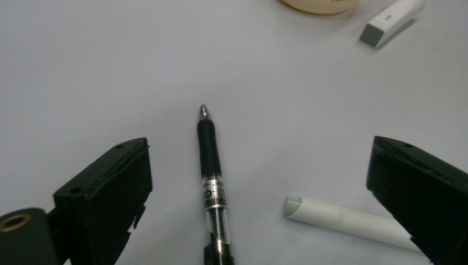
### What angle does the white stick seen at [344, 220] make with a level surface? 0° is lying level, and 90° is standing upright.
1°

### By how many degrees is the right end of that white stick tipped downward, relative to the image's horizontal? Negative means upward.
14

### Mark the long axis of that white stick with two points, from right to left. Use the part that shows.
[420, 239] and [283, 204]

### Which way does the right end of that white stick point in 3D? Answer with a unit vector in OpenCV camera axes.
x=0.97, y=0.23, z=-0.08

